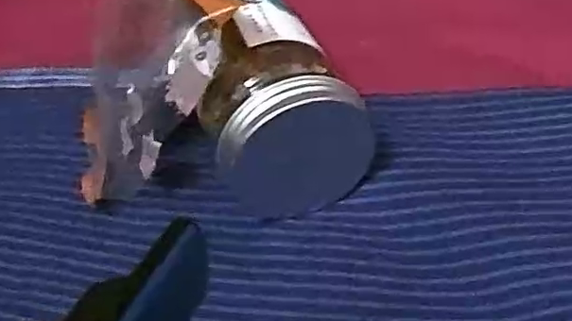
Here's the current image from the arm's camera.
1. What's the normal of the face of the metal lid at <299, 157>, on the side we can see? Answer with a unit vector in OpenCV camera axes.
[0.33, 0.60, -0.72]
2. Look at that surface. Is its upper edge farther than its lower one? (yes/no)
no
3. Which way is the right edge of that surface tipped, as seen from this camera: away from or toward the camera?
away from the camera
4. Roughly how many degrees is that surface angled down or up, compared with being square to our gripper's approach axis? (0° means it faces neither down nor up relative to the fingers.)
down by 18 degrees
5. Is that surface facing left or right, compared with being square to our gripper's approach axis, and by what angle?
right by 31 degrees
